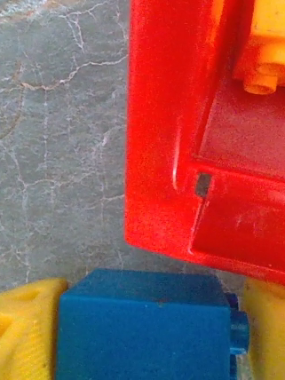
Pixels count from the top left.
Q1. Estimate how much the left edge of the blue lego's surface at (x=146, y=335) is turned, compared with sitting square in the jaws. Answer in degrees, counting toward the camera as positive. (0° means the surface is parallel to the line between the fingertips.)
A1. -3

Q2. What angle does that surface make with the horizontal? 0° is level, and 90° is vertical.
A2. 3°

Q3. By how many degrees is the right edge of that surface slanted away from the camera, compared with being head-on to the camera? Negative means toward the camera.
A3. -5

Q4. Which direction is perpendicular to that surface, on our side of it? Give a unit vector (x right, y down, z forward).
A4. (-0.09, -0.07, -0.99)

